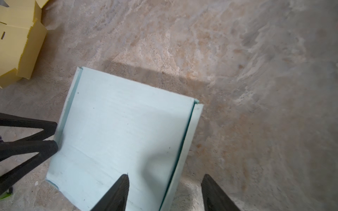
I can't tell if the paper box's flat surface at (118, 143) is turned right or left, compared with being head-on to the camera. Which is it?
Left

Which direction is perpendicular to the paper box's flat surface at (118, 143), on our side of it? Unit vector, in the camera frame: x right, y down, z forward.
[-0.26, -0.18, -0.95]

